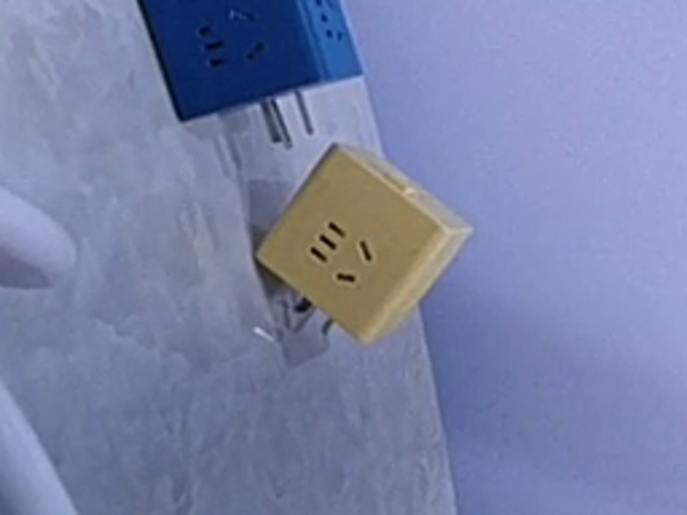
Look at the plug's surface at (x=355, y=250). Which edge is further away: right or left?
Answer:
left
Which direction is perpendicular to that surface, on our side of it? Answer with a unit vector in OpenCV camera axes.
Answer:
x=-0.18, y=0.07, z=-0.98
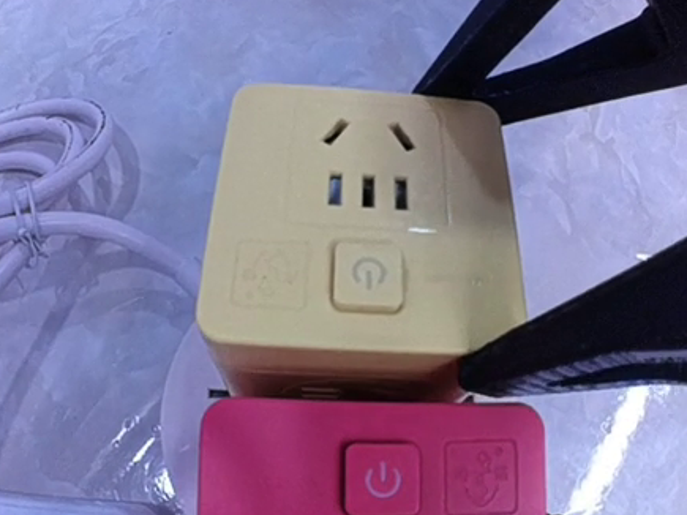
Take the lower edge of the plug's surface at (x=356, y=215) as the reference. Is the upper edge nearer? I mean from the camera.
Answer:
no
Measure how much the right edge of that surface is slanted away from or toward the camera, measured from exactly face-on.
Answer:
away by 7°
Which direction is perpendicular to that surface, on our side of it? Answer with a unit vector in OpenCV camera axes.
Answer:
x=0.08, y=-0.43, z=-0.90
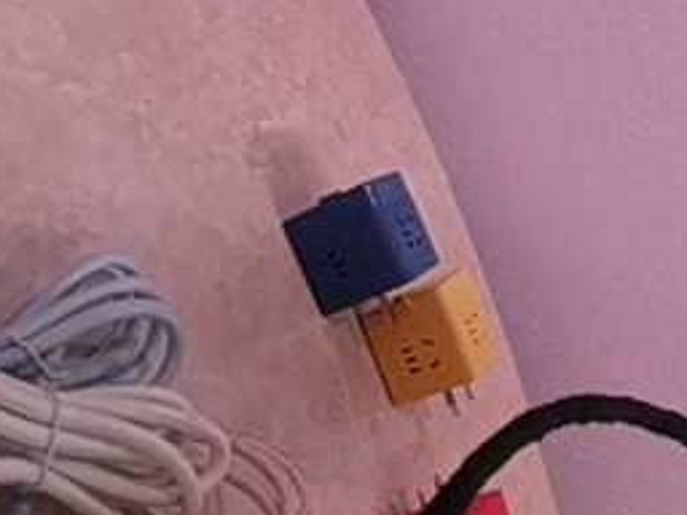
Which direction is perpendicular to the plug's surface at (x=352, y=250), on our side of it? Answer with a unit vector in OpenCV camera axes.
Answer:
x=-0.38, y=0.21, z=-0.90
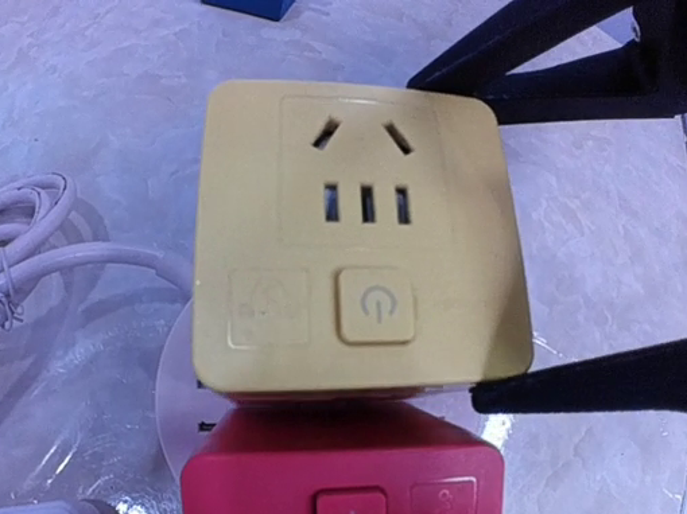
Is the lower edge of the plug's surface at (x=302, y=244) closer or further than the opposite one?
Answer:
closer
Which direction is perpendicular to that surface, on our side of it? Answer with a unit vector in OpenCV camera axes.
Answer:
x=0.16, y=-0.33, z=-0.93
